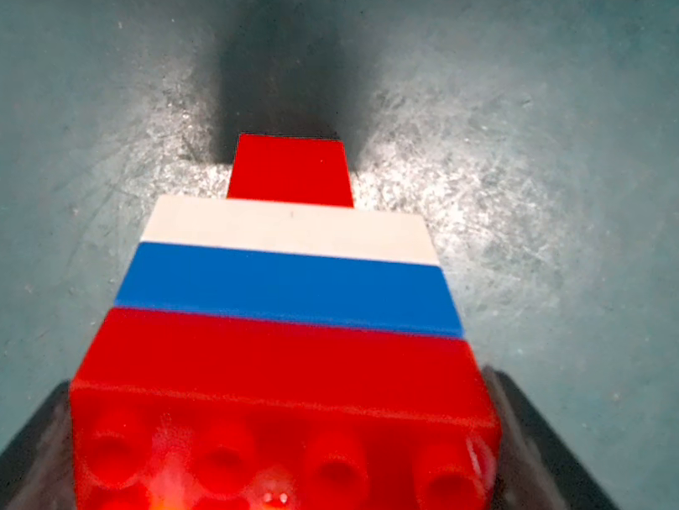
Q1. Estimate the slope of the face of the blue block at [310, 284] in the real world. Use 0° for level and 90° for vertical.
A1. 86°

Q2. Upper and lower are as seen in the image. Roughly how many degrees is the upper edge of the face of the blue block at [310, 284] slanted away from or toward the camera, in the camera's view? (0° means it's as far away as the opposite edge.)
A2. 50° away from the camera

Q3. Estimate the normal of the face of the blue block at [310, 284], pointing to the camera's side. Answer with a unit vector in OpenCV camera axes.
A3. (0.10, -0.80, -0.60)

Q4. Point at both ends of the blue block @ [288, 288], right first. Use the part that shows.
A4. [462, 303] and [120, 272]

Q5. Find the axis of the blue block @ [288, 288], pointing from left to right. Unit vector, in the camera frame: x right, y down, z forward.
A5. (1.00, 0.07, 0.07)

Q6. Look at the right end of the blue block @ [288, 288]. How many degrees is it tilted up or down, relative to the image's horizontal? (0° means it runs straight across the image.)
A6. 5° down

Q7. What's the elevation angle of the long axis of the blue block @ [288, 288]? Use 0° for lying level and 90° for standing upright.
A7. 1°

